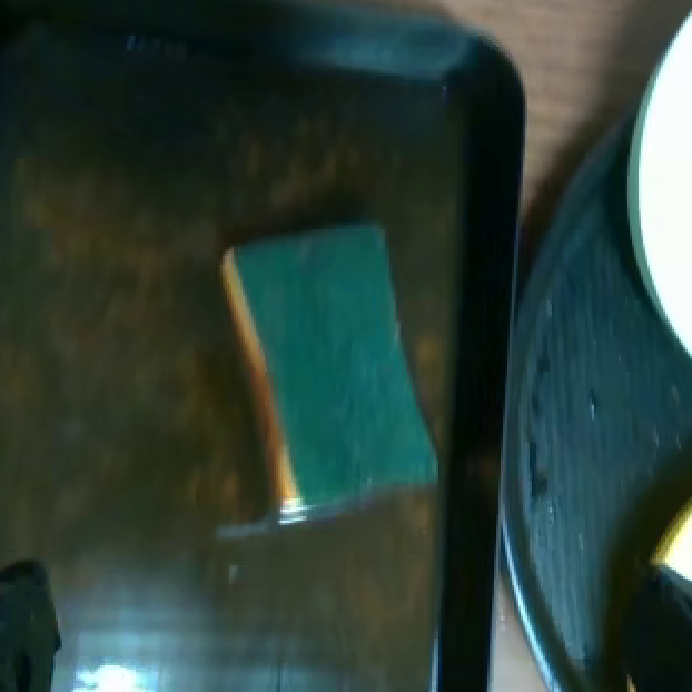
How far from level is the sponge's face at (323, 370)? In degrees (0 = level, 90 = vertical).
2 deg.
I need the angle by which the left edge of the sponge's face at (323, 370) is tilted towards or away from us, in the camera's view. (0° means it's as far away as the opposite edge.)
10 deg towards.
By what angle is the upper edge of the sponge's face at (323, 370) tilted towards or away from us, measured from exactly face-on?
2 deg away.
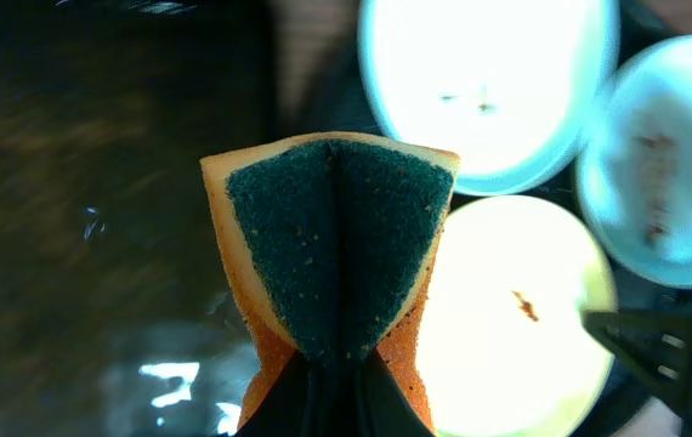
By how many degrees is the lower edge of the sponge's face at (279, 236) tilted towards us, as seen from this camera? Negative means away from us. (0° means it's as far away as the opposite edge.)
0
